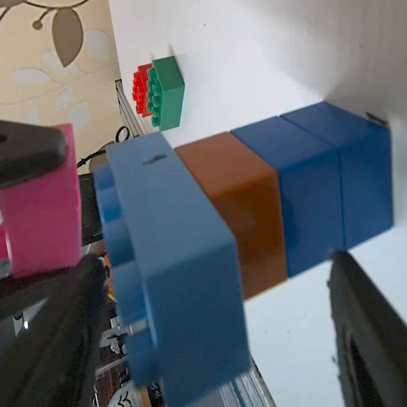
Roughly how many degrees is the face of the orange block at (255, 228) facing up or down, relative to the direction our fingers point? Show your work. Normal (right, down, forward): [0.39, 0.43, -0.81]
Fingers: [0.01, -0.71, 0.70]
Result: 17 degrees up
